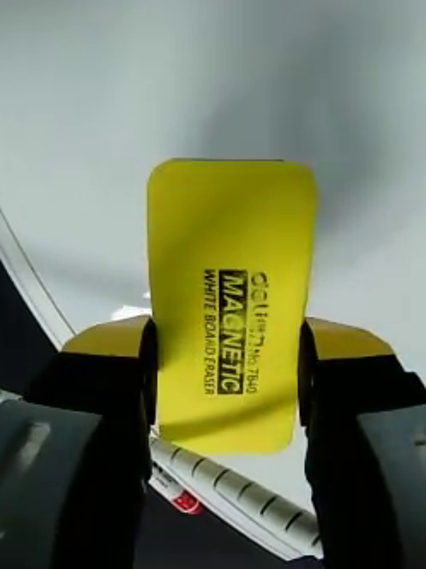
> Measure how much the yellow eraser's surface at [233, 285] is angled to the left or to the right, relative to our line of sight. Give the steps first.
Normal (right, down, forward): [-0.05, 0.26, -0.96]
Result: 0°.
